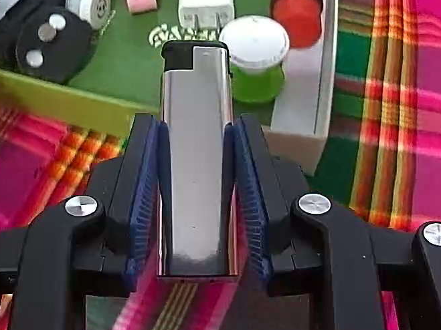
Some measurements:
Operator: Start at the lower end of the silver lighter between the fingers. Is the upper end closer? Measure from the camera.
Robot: No
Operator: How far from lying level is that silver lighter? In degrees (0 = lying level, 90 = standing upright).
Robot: 12 deg
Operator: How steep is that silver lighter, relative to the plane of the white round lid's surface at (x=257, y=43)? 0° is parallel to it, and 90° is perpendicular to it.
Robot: 11 deg
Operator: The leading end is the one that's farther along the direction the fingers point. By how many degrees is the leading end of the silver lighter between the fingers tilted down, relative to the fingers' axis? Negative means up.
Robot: -41
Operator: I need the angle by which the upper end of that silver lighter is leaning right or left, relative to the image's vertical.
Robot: 2 deg left
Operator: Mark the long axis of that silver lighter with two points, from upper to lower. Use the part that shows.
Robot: (x=193, y=41) and (x=199, y=280)
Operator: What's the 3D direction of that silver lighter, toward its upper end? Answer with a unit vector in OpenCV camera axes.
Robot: (-0.05, -0.97, 0.24)
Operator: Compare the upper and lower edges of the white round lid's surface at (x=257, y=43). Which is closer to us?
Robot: Lower
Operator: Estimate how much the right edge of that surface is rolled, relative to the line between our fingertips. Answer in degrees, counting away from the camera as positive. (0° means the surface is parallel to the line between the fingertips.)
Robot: -6
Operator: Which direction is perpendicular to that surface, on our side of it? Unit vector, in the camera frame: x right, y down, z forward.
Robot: (-0.04, -0.42, -0.91)
